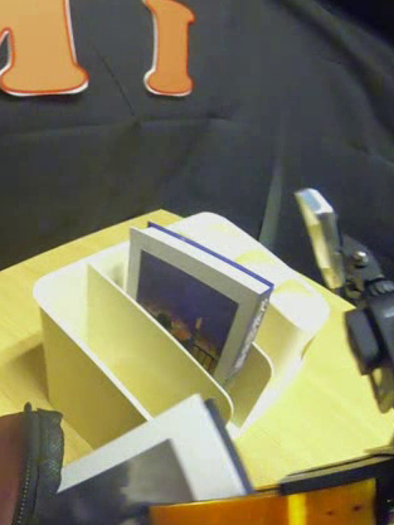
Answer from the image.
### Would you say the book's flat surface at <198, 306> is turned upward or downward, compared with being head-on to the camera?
Downward.

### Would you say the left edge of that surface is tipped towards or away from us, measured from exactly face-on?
Away from us.

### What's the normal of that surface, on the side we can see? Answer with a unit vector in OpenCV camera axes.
(-0.57, 0.27, -0.78)

